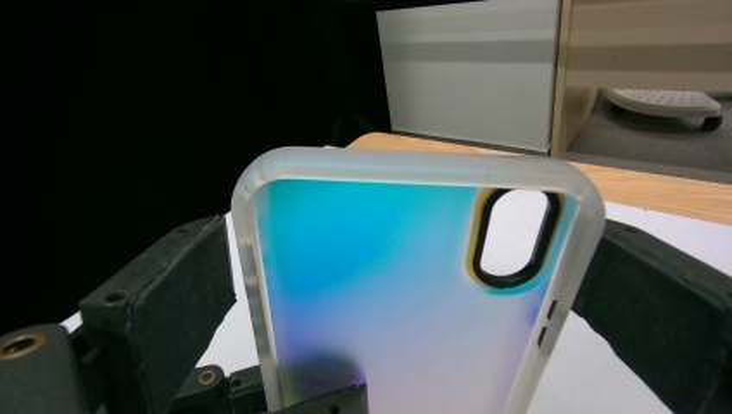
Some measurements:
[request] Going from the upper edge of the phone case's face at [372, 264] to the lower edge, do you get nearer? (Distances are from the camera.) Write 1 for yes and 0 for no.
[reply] 0
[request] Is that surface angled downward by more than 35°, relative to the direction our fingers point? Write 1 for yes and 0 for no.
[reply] 0
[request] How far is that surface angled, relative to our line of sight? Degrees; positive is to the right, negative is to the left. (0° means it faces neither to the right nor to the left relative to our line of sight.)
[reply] 2
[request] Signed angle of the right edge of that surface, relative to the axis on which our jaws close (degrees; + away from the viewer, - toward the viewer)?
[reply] 0
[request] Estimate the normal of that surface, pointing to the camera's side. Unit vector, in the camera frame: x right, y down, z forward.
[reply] (0.01, 0.53, -0.85)
